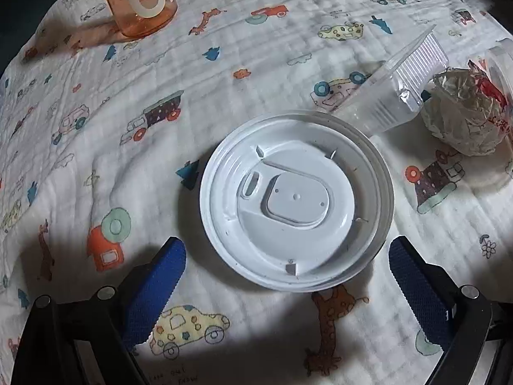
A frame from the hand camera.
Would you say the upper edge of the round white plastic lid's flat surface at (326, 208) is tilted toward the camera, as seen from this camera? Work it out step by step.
Normal (right, down, forward): (-0.11, -0.33, -0.94)
Result: No.
